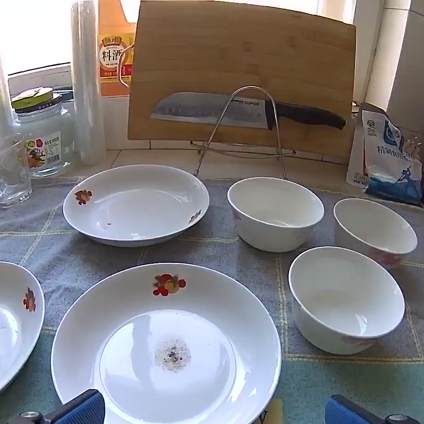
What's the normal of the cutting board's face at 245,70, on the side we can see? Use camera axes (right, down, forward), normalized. x=0.02, y=0.16, z=-0.99
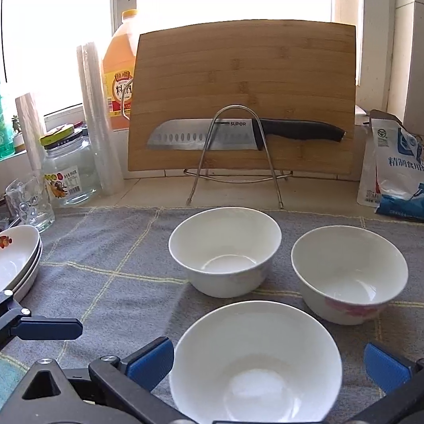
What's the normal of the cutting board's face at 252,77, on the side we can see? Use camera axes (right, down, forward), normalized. x=-0.27, y=0.13, z=-0.95
